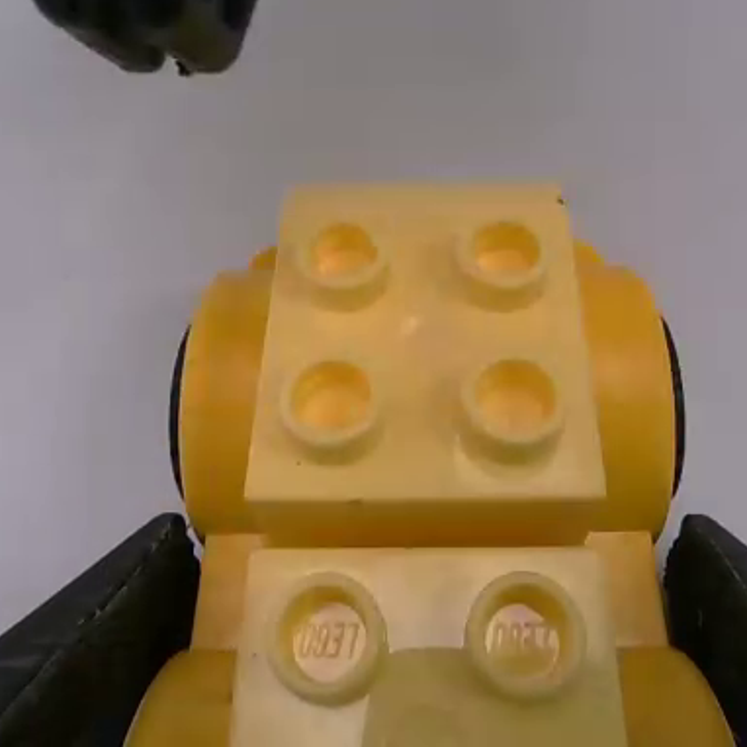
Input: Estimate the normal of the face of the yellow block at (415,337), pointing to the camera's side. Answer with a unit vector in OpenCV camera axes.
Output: [-0.07, -0.44, -0.90]
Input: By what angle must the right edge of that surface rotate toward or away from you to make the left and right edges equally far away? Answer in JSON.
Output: {"turn": "away", "degrees": 2}
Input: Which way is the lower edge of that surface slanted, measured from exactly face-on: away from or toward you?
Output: Toward.
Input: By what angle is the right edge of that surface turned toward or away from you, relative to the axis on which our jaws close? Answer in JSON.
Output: {"direction": "toward", "degrees": 1}
